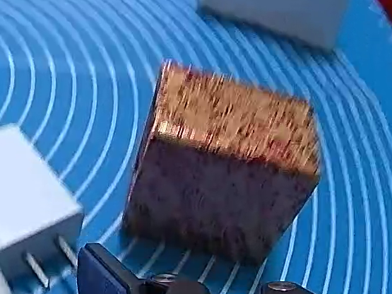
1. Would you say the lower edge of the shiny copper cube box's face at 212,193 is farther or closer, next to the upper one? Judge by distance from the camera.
Farther
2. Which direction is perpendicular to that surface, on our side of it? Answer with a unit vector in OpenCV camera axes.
(-0.07, 0.66, -0.75)
